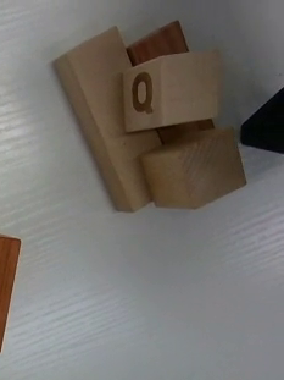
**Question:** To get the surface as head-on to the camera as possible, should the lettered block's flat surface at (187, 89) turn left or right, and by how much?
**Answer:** turn it left by 37 deg

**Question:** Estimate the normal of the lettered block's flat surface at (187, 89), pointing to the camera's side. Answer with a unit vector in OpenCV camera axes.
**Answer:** x=0.55, y=0.01, z=-0.83

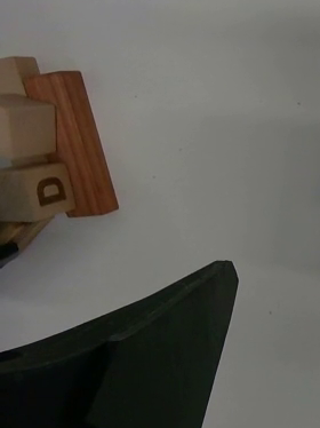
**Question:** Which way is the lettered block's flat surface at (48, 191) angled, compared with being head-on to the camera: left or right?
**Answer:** right

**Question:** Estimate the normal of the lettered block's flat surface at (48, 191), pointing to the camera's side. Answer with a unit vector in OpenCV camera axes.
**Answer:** x=0.80, y=-0.02, z=-0.60

